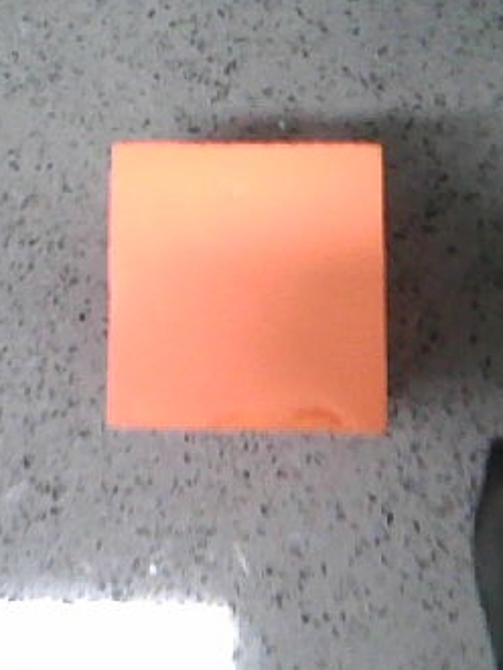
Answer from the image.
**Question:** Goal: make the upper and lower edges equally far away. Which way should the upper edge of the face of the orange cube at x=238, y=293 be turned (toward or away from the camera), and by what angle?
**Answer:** turn it toward the camera by 5 deg

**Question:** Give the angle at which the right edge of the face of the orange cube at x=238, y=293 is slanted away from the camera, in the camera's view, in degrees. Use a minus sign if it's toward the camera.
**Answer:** -1

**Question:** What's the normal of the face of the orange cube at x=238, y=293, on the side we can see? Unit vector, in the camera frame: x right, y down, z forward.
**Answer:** x=-0.01, y=-0.05, z=-1.00

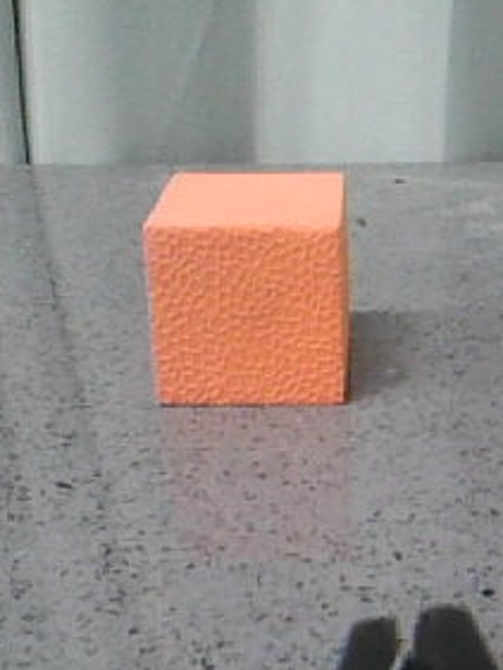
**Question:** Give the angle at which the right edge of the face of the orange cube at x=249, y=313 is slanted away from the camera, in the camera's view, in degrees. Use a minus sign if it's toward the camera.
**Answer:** -6

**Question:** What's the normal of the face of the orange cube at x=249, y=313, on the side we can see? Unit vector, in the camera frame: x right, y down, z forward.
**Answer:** x=-0.10, y=0.38, z=-0.92

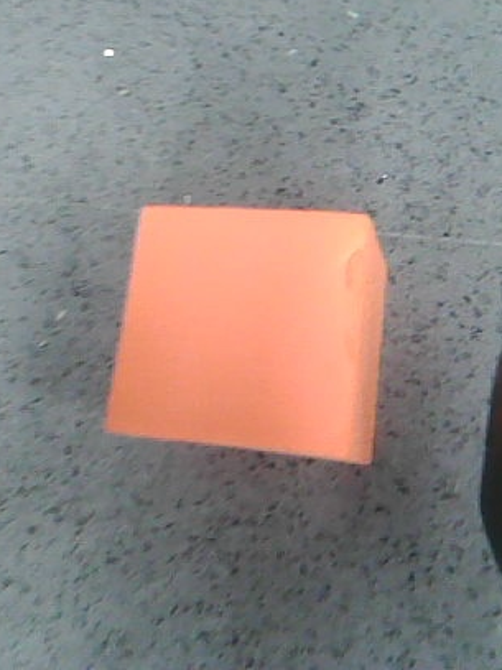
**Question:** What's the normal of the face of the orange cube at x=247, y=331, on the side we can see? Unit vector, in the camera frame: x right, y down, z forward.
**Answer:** x=-0.21, y=-0.17, z=-0.96

